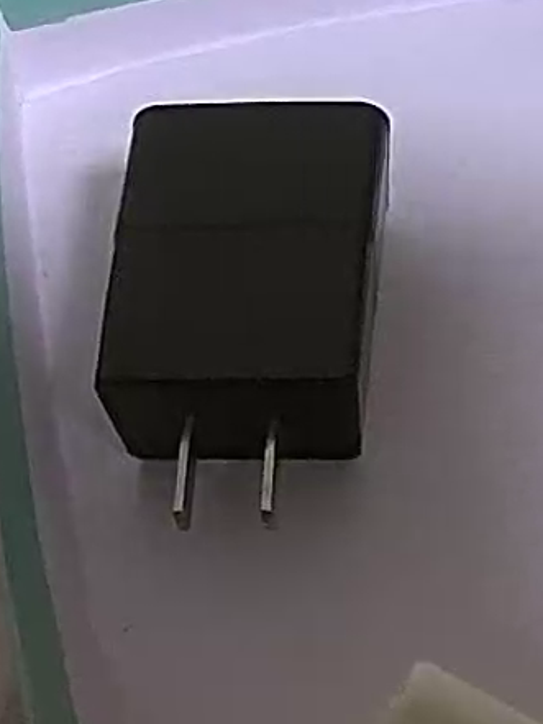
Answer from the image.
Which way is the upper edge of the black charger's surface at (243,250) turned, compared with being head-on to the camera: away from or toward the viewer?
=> Away from the viewer.
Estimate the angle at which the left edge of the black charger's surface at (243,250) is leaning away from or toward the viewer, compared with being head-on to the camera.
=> Away from the viewer by 9 deg.
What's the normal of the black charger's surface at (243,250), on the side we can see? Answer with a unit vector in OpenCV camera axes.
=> (-0.11, -0.44, -0.89)
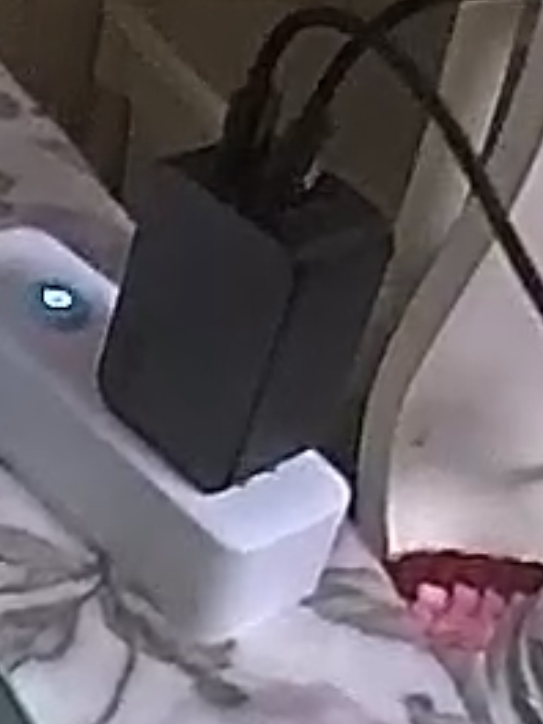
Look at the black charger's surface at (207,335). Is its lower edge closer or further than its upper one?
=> Further.
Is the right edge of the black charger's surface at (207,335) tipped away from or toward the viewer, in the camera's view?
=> Toward the viewer.
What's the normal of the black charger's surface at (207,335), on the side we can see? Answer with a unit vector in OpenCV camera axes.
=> (-0.59, 0.29, -0.75)
